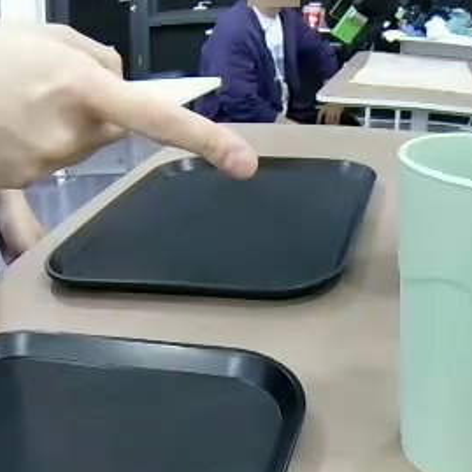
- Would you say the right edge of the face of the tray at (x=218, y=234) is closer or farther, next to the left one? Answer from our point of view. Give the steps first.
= Normal (right, down, forward): (-0.07, -0.92, -0.38)
Result: Closer
